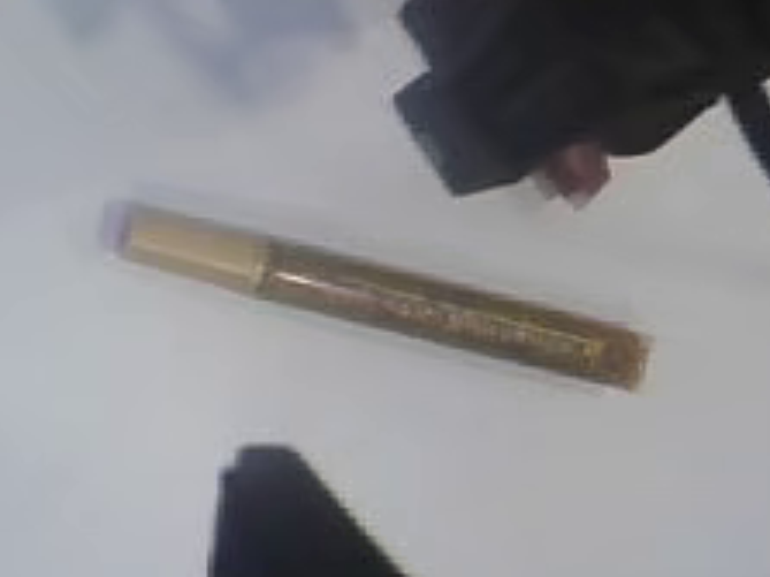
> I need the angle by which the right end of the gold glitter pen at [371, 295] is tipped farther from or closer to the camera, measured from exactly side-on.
21° farther from the camera
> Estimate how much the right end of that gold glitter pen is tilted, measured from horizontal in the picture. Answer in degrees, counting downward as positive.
14
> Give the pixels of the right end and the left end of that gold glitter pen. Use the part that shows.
[645, 366] and [118, 230]
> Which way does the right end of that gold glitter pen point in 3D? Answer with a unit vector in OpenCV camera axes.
(0.90, 0.23, 0.36)
